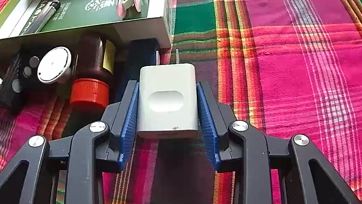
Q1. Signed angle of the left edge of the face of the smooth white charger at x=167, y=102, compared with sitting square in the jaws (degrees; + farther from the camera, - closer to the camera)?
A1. 6

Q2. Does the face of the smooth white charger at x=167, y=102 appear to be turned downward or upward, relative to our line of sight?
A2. Up.

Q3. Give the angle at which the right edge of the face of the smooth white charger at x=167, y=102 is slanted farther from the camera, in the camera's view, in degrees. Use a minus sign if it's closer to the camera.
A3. -5

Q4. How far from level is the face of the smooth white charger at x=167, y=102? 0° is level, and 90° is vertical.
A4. 10°.

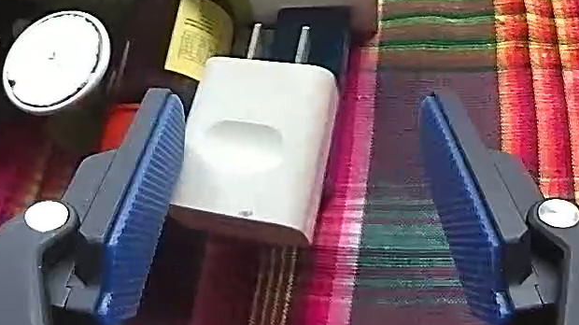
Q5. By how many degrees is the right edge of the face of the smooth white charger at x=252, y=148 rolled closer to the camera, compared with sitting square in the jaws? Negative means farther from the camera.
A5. 9

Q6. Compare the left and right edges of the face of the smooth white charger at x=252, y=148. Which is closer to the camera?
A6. Right.

